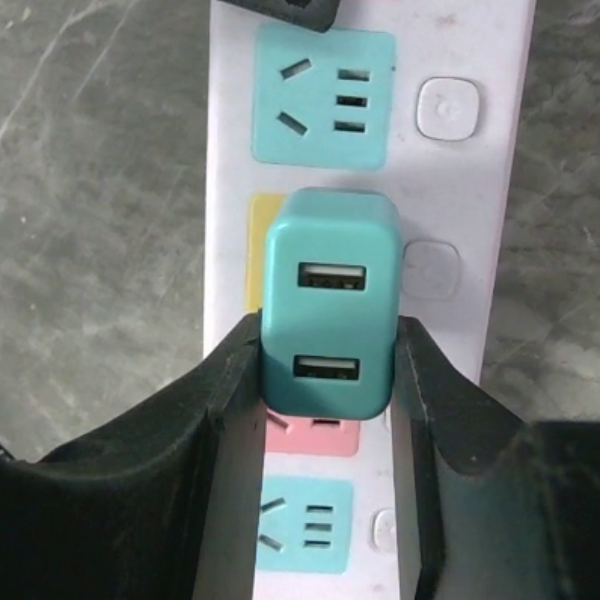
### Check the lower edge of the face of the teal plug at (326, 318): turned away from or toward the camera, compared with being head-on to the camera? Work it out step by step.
Normal (right, down, forward): [-0.11, 0.24, -0.96]
Result: Away

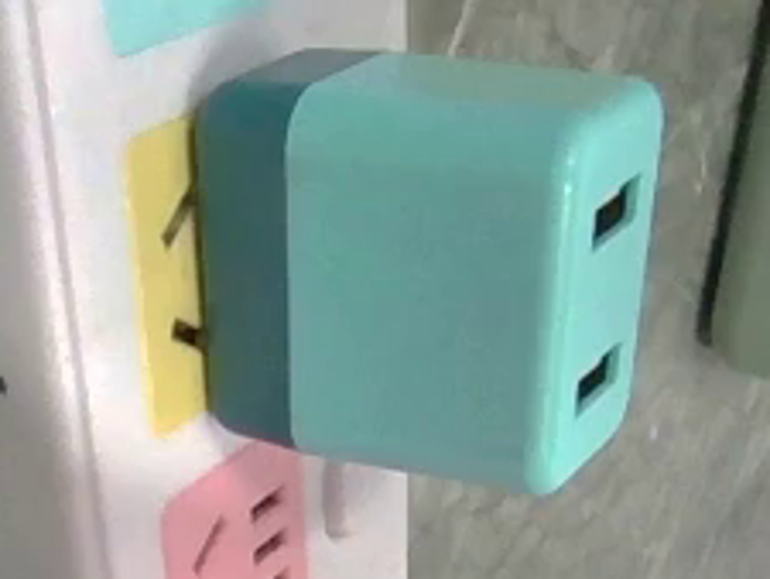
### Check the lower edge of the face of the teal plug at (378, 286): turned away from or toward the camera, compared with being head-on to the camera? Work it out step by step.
Normal (right, down, forward): [-0.45, 0.28, -0.85]
Result: Away

